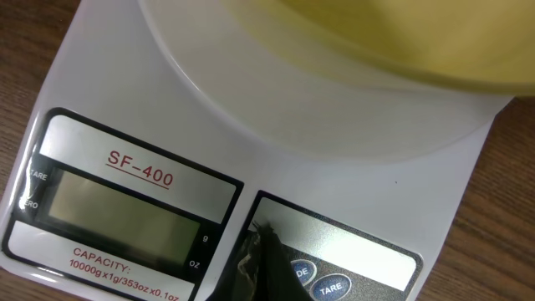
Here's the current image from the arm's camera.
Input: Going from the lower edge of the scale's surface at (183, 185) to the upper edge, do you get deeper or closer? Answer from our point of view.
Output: Closer
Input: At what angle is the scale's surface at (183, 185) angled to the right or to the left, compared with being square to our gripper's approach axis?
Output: Right by 3 degrees
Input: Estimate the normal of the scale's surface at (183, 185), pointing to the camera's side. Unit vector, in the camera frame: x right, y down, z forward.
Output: [0.05, 0.11, -0.99]
